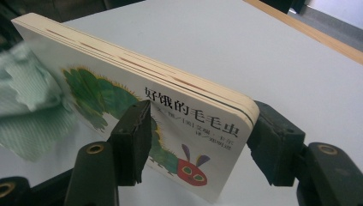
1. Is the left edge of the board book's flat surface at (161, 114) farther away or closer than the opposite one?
Farther away.
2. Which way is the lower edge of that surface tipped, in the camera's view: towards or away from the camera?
Away from the camera.
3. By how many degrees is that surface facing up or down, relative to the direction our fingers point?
27° down.
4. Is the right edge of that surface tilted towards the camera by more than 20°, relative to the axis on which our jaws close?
Yes.
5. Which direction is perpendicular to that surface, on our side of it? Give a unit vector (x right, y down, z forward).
[-0.50, 0.61, -0.62]
